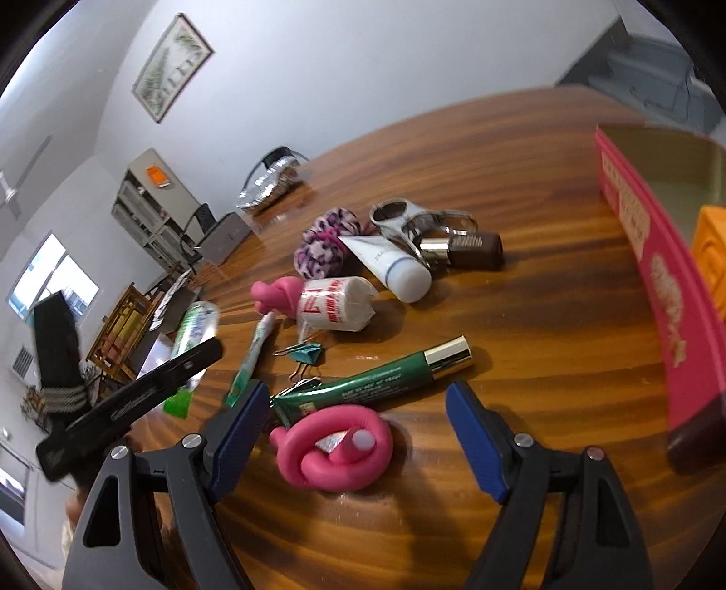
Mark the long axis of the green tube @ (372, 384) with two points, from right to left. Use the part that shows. (471, 352) and (272, 409)
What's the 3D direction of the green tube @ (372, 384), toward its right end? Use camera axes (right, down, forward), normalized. [0.91, -0.35, -0.22]
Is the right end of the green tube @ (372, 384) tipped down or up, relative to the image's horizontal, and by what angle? up by 16°
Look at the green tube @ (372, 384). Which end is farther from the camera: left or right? left
